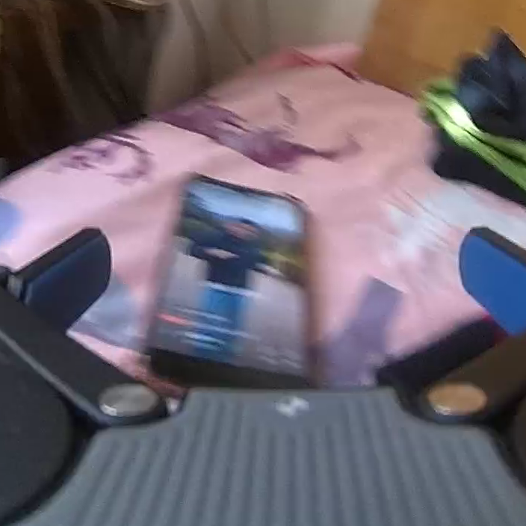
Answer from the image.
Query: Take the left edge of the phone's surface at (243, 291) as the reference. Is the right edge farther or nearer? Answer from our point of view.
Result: farther
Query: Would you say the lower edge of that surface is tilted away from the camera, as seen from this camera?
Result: no
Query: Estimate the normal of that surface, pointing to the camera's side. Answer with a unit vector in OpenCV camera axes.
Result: [0.24, -0.75, -0.61]
